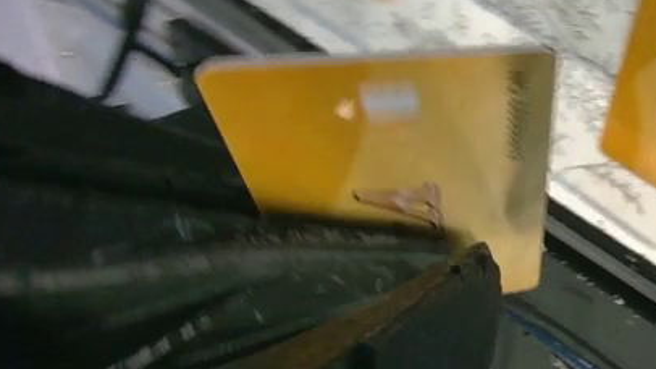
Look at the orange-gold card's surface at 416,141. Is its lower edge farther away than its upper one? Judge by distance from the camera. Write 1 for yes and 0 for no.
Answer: 1
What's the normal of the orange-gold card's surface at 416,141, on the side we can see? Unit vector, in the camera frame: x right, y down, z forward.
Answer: [-0.03, 0.73, -0.69]
